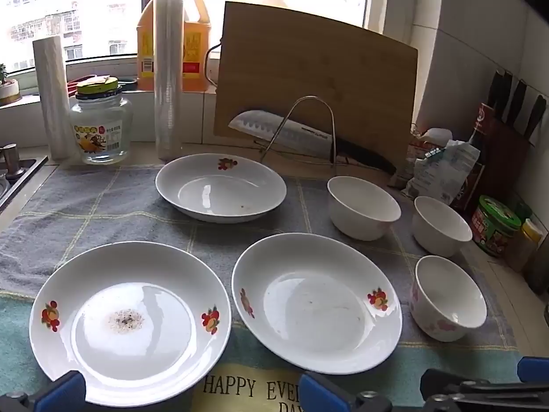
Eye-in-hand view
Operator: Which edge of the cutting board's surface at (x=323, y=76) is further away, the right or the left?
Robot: The right edge
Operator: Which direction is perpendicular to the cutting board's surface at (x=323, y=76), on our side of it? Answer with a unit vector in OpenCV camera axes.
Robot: [0.13, 0.24, -0.96]
